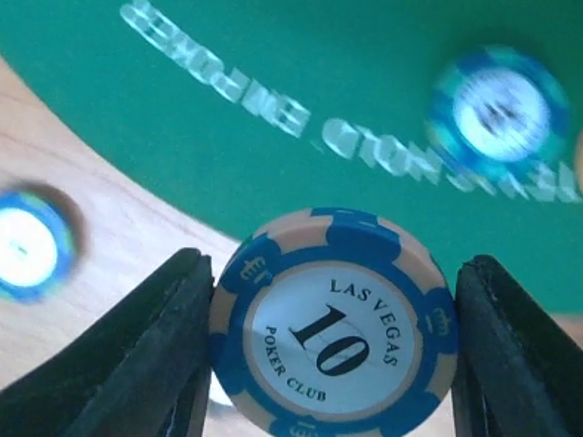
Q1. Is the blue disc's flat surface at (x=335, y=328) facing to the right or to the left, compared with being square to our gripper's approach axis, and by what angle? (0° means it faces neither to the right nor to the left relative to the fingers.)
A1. 2 degrees to the left

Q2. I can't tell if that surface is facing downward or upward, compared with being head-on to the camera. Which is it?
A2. Downward

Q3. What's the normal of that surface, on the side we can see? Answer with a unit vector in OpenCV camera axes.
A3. (-0.12, 0.38, -0.92)

